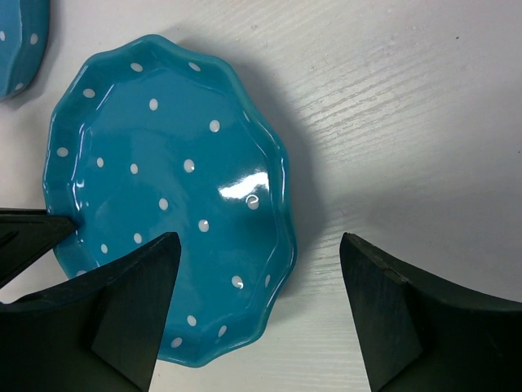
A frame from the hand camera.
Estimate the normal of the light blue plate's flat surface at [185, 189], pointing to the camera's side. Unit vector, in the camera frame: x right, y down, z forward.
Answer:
[-0.44, 0.18, -0.88]
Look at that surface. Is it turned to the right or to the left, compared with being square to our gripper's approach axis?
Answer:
left
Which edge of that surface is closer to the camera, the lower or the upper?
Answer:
upper
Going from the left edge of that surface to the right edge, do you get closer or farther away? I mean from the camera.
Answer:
closer
